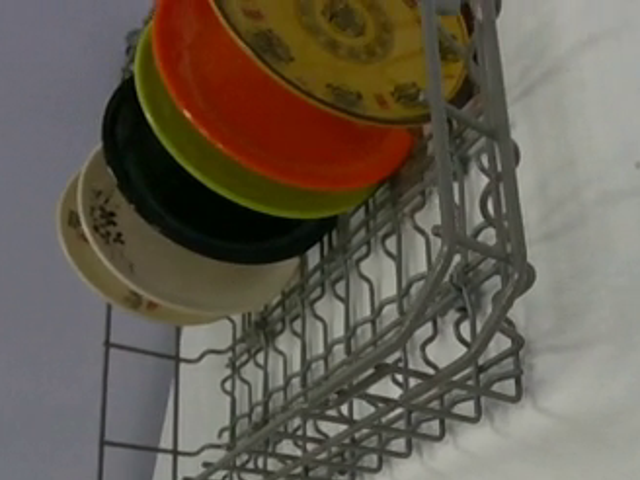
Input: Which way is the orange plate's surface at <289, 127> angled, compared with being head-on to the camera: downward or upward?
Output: Up
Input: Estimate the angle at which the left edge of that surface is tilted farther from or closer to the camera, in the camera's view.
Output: 15 deg closer
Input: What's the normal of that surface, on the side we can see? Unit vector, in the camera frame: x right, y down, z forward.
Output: x=0.28, y=-0.18, z=-0.94
